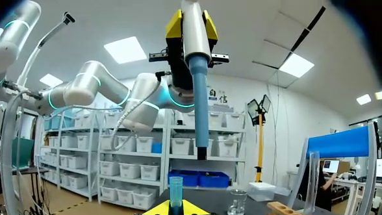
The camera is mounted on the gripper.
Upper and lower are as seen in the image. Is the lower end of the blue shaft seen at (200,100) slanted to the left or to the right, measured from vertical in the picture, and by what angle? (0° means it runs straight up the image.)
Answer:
3° to the right
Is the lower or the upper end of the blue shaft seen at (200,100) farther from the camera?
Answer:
The upper end
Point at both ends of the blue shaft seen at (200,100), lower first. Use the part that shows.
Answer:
(202,147) and (197,54)
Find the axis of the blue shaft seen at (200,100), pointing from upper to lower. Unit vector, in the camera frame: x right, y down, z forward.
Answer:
x=0.02, y=0.95, z=-0.32
